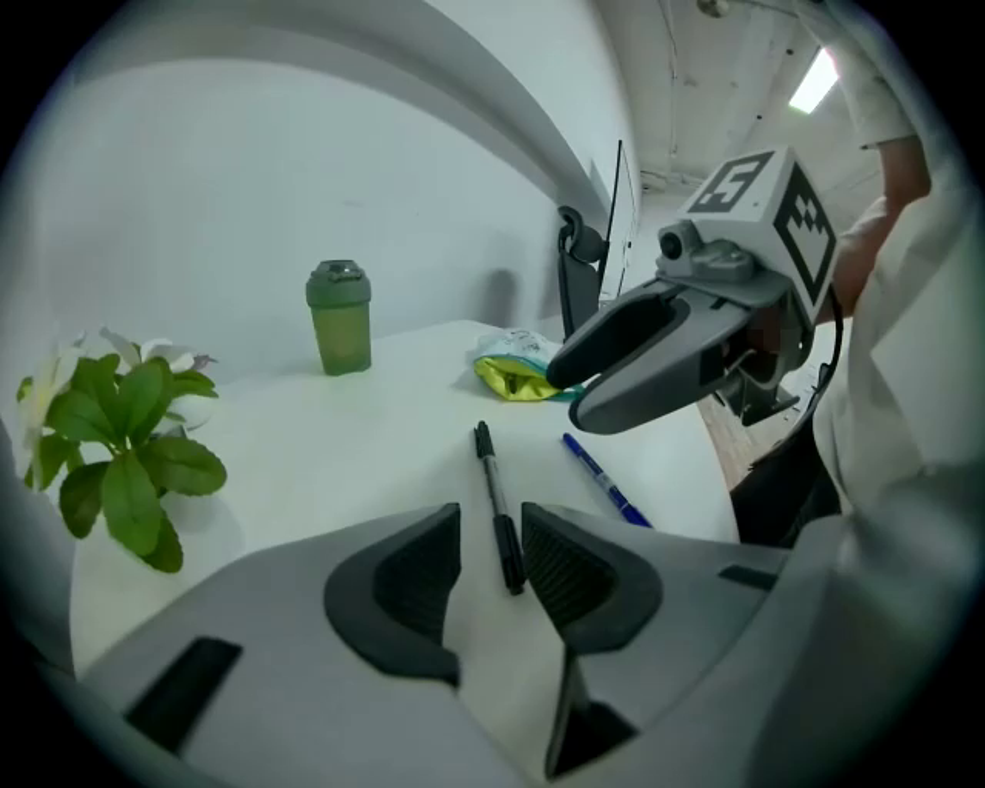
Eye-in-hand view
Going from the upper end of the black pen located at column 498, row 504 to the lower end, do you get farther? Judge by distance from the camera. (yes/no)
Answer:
No
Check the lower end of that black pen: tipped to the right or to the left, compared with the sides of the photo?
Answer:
Right
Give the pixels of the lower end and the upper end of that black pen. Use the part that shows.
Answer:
column 520, row 593 and column 479, row 422
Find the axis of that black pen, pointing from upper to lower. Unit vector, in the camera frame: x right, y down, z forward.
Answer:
(0.18, 0.50, -0.85)
